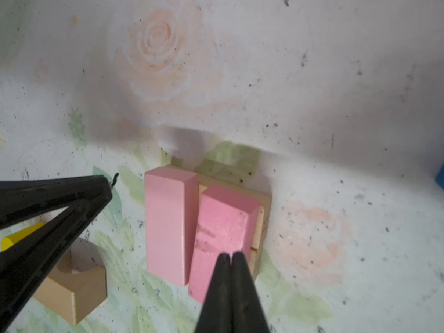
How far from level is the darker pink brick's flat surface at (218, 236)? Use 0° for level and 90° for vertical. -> 1 degree
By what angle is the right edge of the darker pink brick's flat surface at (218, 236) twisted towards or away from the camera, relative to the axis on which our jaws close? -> Towards the camera by 26 degrees
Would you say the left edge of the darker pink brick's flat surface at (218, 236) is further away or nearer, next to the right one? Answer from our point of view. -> Further away
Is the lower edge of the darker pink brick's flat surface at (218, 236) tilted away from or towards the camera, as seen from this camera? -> Away from the camera
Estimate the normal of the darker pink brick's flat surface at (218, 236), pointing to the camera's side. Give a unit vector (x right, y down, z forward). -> (-0.46, 0.24, -0.85)
